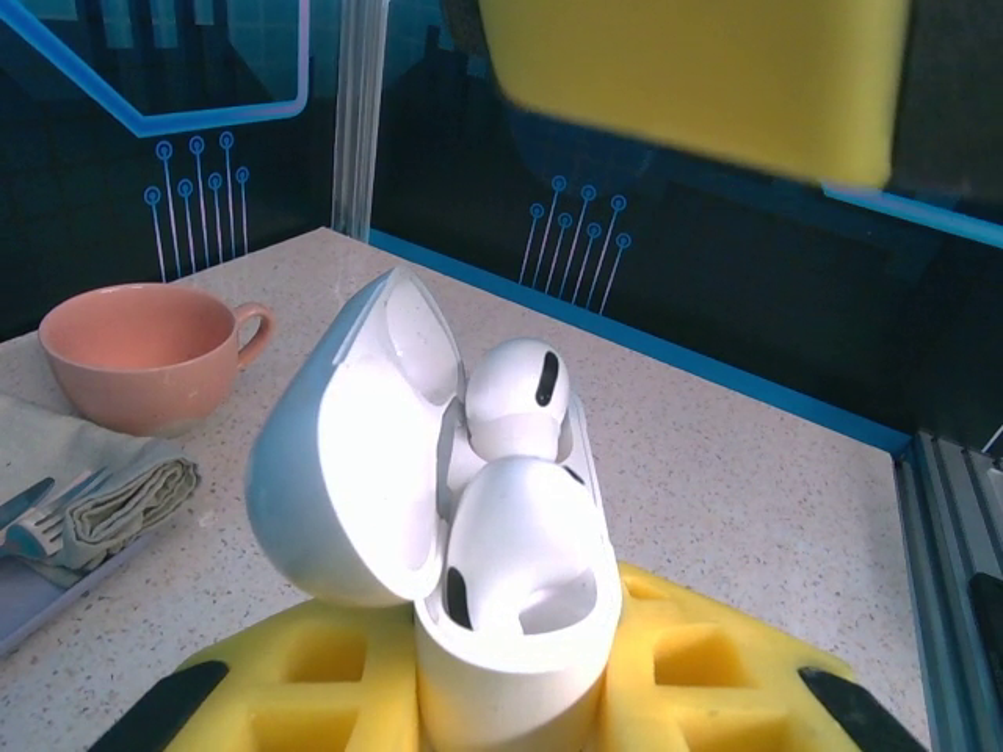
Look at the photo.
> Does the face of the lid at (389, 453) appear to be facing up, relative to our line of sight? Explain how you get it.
Normal (right, down, forward): x=0.89, y=-0.38, z=-0.24
Result: yes
